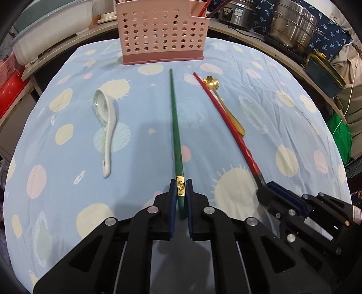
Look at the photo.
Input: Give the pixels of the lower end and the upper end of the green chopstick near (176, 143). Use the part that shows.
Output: (183, 218) and (171, 68)
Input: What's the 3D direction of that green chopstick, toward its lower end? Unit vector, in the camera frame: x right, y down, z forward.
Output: x=0.09, y=0.85, z=-0.53
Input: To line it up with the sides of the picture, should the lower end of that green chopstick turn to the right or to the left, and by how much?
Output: Turn it left by 5°.
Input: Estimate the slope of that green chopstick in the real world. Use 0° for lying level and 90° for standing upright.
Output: 2°.
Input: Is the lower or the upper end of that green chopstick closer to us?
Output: Lower.
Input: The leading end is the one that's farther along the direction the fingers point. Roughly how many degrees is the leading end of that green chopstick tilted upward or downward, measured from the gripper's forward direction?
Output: Up by 43°.
